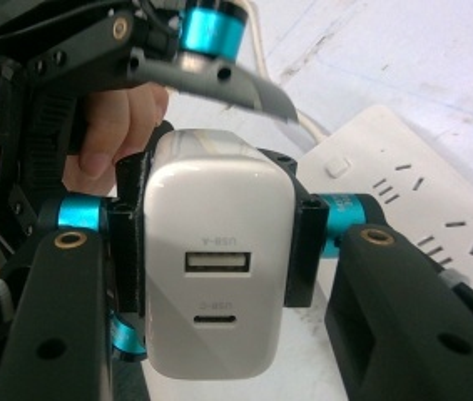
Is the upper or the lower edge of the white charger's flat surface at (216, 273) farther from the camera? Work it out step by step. Normal (right, down, forward): [0.15, 0.26, -0.95]
Result: Lower.
